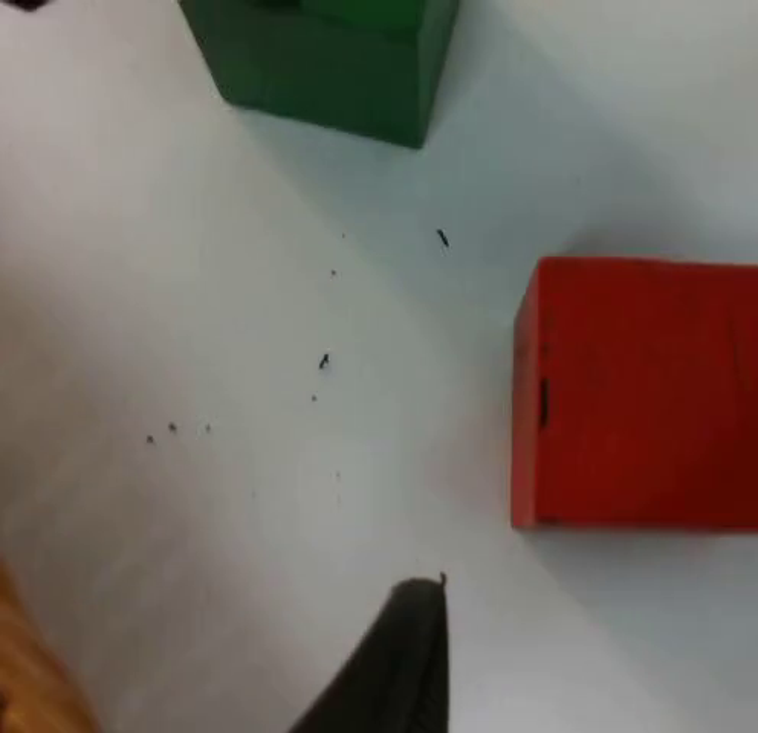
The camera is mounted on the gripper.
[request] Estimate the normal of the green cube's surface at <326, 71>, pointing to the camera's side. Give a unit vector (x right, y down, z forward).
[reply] x=-0.21, y=0.96, z=-0.19
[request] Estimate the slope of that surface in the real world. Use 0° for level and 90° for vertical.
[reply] 88 degrees
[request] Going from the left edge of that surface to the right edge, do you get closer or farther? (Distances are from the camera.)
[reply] closer
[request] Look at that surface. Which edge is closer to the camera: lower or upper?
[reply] the upper edge
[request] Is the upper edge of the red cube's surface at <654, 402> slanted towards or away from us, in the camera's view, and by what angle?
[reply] 13 degrees away from us
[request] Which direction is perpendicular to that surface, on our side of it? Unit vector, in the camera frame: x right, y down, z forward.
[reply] x=-0.05, y=-0.25, z=-0.97
